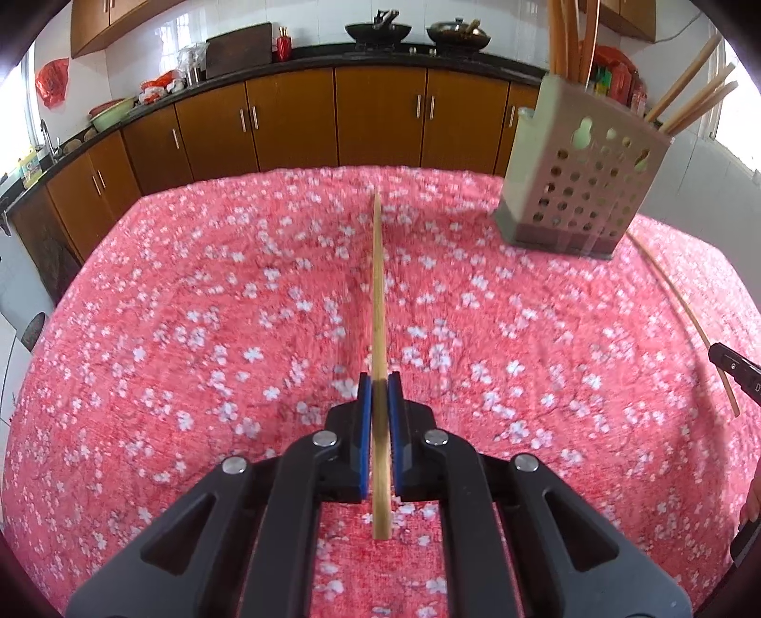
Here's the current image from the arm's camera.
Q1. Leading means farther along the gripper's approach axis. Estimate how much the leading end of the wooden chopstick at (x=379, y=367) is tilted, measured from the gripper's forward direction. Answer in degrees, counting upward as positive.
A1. 34

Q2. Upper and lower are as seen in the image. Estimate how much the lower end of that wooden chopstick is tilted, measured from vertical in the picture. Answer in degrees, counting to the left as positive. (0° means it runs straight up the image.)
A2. -1

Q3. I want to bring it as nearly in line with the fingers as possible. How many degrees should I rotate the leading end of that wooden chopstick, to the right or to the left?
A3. turn it 1° to the right

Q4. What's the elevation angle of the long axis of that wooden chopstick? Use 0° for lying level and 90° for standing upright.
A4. 1°

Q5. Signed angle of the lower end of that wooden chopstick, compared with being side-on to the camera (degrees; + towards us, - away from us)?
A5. 44

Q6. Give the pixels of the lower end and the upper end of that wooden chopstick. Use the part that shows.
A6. (x=382, y=539) and (x=377, y=193)

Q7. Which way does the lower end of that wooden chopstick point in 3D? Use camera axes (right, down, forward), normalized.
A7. (0.02, 0.76, -0.65)

